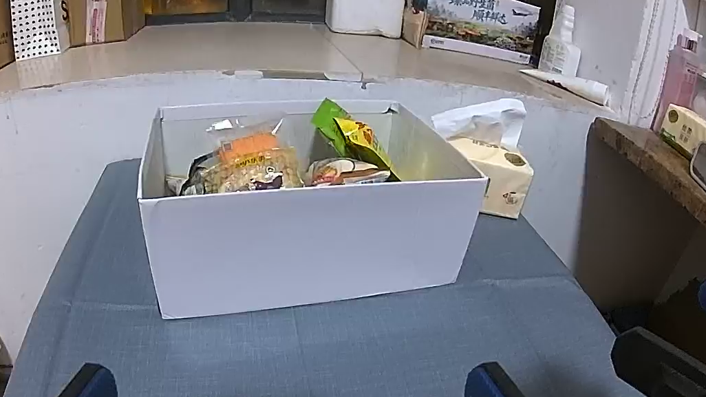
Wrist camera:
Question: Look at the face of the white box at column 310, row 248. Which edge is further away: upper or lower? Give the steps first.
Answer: Normal (right, down, forward): x=0.32, y=0.53, z=-0.79
Result: the lower edge

